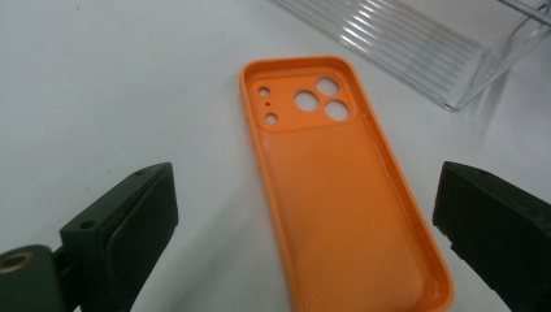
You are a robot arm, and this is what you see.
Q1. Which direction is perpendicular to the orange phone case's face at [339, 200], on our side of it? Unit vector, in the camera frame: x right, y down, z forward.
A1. x=0.15, y=-0.47, z=-0.87

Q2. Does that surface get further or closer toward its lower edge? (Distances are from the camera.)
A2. closer

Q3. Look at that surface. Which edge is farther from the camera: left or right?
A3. right

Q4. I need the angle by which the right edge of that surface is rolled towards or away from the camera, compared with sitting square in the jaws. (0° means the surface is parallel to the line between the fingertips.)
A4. 9° away

